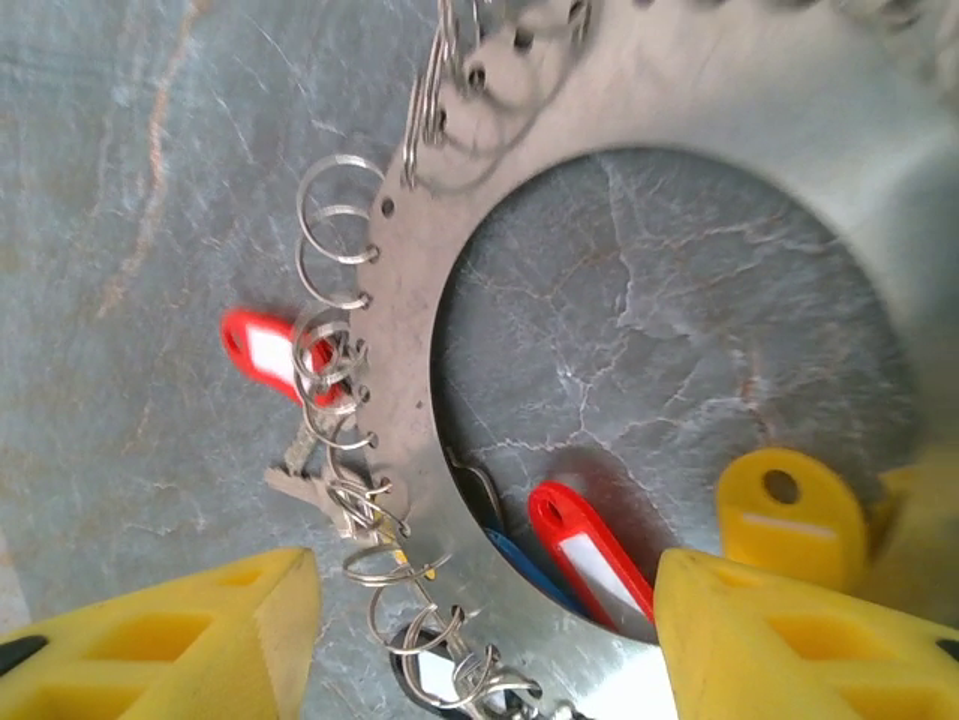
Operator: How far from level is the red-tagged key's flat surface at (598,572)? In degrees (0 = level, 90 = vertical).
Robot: 4°.
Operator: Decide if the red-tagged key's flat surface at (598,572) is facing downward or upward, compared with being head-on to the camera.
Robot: Downward.
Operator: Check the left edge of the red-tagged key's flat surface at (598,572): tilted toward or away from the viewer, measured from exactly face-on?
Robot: Away from the viewer.
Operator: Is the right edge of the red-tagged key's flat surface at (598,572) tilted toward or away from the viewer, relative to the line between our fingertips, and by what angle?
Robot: Toward the viewer by 37°.
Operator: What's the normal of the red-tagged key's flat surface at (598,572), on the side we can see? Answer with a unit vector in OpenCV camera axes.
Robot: [-0.62, 0.29, -0.73]
